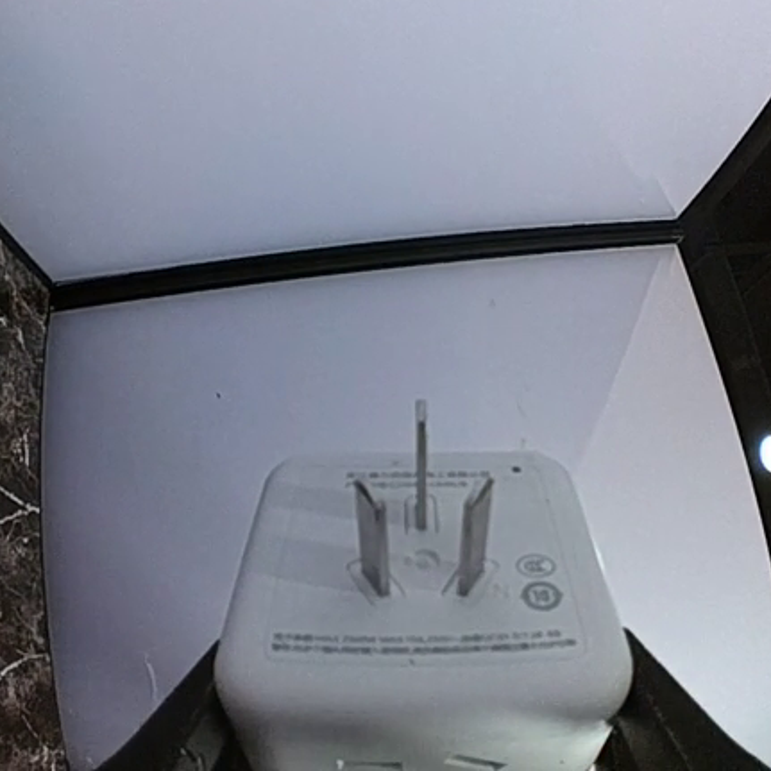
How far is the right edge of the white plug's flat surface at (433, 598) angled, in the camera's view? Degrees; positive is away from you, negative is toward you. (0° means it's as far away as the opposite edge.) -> 3
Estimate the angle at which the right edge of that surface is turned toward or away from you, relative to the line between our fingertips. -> 3° away
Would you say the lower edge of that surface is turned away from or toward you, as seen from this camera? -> toward
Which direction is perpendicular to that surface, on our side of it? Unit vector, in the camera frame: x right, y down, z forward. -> (0.00, -0.83, -0.56)
